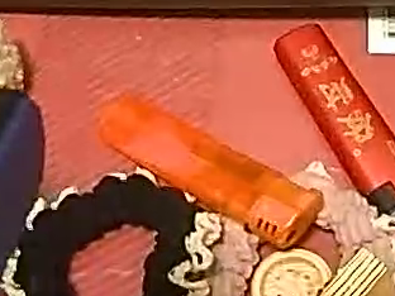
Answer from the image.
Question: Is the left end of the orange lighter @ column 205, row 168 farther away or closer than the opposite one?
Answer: farther away

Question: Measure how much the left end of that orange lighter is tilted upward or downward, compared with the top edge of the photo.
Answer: upward by 32 deg

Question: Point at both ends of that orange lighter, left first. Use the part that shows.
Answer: column 103, row 103 and column 309, row 229

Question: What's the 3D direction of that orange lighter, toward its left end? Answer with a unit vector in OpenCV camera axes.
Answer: x=-0.73, y=-0.45, z=0.51

